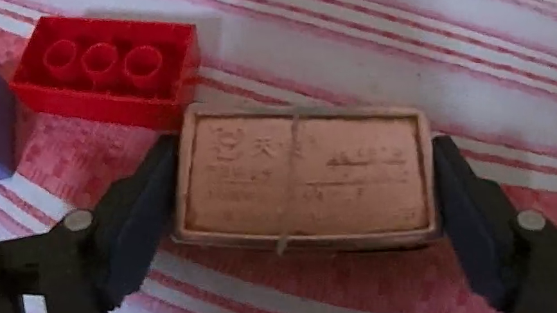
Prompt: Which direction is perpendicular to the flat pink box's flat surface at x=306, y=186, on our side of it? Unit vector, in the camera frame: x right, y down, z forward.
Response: x=-0.04, y=-0.31, z=-0.95

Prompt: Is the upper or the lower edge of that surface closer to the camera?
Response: lower

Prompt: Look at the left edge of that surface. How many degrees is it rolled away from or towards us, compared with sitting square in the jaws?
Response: 0°

